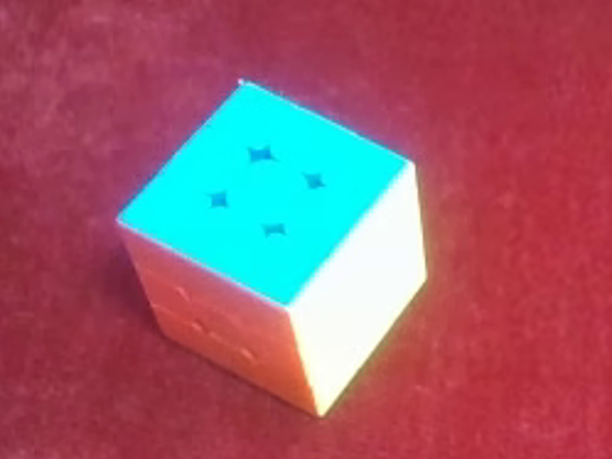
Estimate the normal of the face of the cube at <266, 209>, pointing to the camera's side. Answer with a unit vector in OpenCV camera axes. x=-0.14, y=-0.61, z=-0.78
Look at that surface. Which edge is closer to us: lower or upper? the lower edge
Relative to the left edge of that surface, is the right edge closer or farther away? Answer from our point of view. closer
